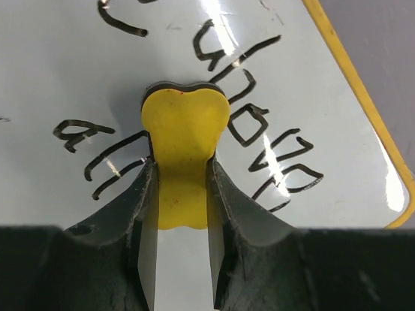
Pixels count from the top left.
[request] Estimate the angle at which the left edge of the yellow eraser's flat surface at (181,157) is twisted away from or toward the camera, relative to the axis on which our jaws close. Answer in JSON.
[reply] {"direction": "toward", "degrees": 3}
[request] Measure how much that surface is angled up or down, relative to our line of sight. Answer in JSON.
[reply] {"direction": "down", "degrees": 29}
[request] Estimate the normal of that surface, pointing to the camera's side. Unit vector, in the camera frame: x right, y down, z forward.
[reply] x=0.10, y=0.48, z=-0.87
